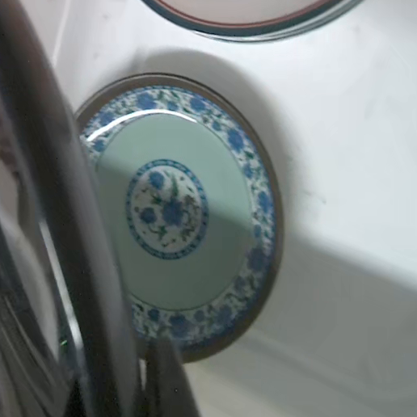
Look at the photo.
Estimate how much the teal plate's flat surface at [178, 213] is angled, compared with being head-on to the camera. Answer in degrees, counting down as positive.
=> 7
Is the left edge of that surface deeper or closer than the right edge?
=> deeper
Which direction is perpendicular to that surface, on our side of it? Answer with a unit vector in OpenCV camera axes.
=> x=-0.38, y=0.11, z=-0.92
